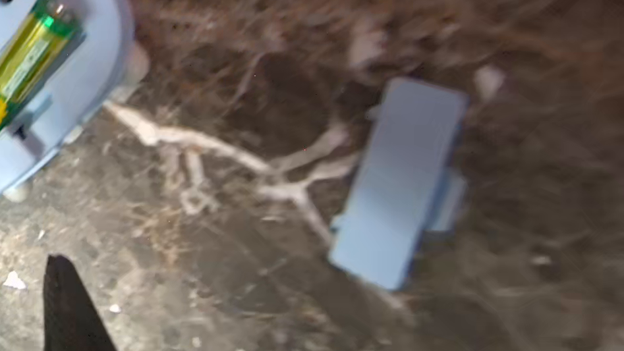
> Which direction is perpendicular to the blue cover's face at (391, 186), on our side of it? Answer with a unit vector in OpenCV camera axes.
x=-0.04, y=0.16, z=-0.99
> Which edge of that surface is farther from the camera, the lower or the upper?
the lower edge
